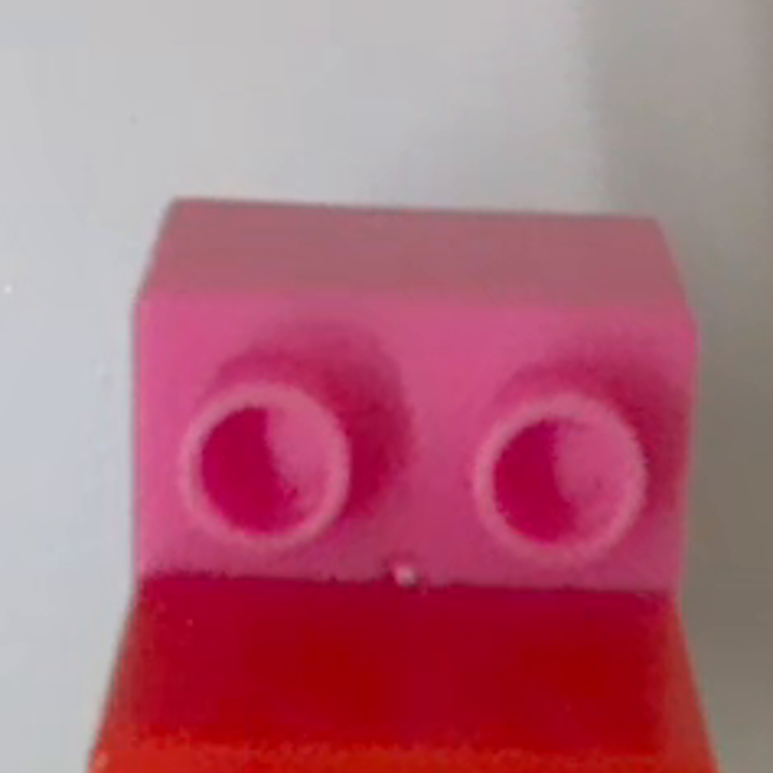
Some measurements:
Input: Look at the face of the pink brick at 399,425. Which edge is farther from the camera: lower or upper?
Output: The lower edge
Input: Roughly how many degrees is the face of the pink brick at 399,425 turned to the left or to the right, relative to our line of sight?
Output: 1 degree to the left
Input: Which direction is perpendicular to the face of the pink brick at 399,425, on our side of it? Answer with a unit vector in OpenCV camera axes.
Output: [-0.03, 0.22, -0.98]
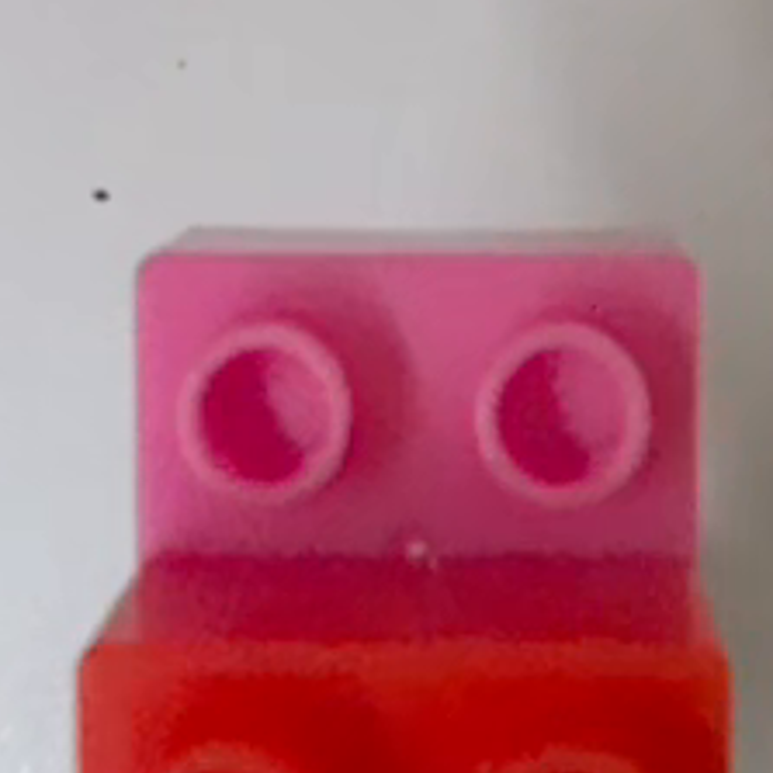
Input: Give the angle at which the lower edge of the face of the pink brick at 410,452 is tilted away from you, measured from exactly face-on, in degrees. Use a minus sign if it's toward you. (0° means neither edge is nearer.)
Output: 8
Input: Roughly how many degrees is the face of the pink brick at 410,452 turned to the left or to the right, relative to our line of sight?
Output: 5 degrees to the left
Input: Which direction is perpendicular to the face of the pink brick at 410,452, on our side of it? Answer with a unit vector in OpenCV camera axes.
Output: [-0.09, 0.11, -0.99]
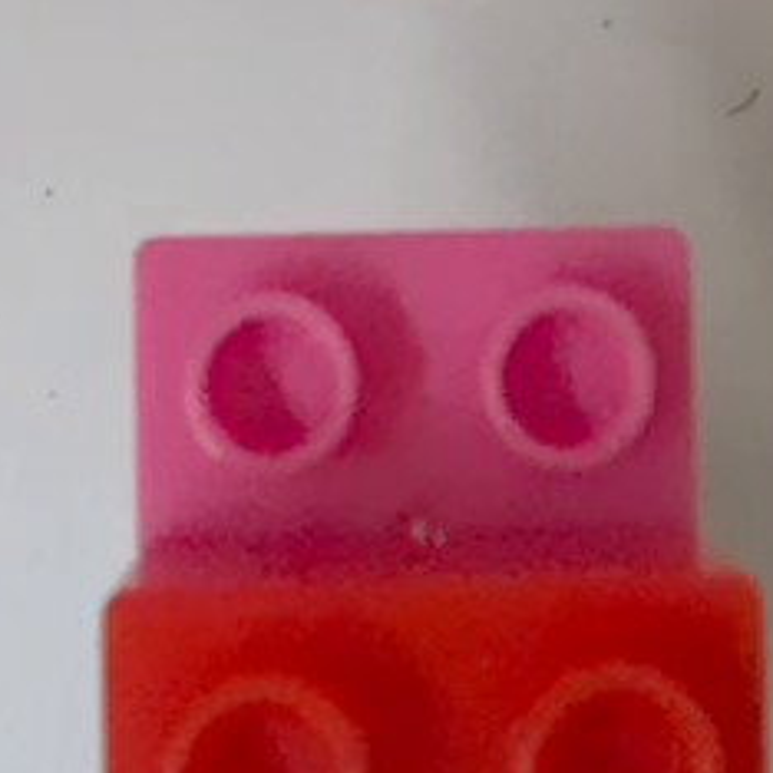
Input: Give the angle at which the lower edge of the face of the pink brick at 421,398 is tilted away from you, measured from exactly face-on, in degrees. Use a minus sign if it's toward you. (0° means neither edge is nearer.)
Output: 3
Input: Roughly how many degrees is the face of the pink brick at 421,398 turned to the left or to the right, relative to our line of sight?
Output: 1 degree to the left
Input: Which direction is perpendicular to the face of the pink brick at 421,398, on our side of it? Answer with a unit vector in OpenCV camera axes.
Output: [-0.04, 0.04, -1.00]
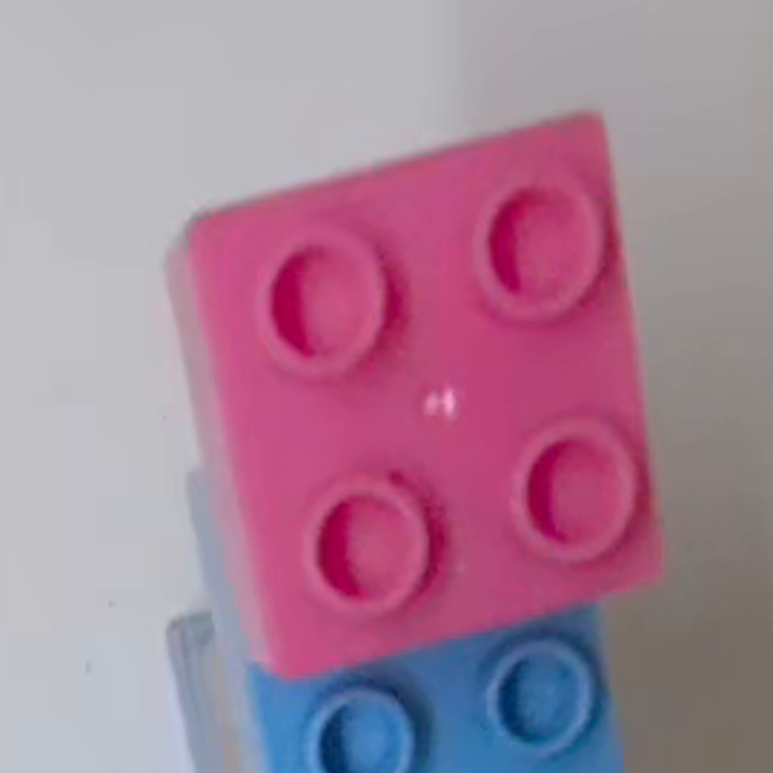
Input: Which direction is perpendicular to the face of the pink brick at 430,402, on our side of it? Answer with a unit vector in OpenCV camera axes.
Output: [0.23, -0.02, -0.97]
